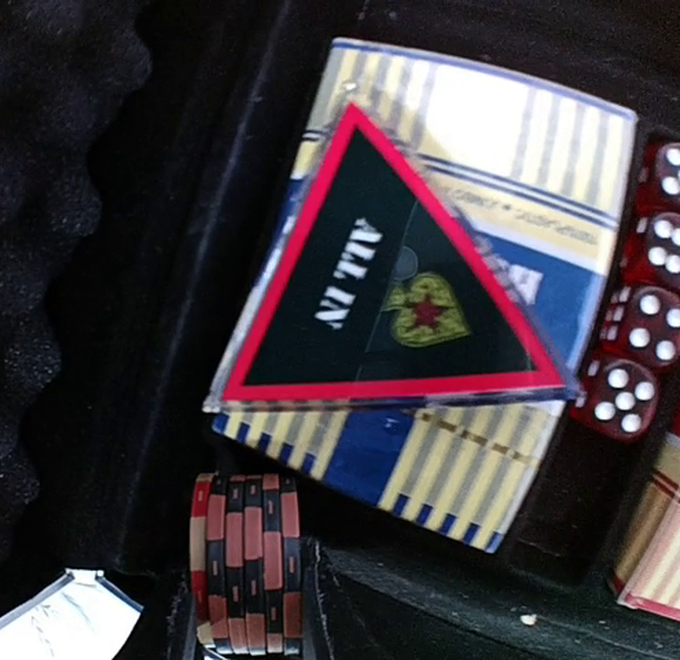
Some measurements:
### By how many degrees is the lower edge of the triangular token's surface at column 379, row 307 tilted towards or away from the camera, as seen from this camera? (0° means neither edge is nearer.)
3 degrees towards

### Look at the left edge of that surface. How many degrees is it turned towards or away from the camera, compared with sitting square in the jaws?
22 degrees away

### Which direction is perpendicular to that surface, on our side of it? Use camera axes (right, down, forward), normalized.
[-0.19, 0.00, -0.98]

